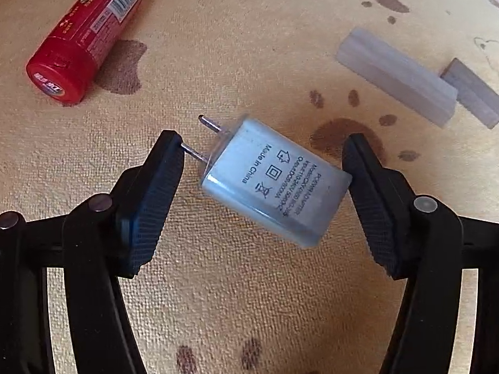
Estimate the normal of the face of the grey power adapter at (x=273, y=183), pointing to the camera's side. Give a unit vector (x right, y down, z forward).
x=0.06, y=-0.24, z=-0.97
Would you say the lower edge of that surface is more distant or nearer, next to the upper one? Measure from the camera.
nearer
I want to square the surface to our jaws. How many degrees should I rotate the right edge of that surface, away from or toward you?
turn it toward me by 4°
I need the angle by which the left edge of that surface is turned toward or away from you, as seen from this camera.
toward by 8°
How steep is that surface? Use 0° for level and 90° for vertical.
12°
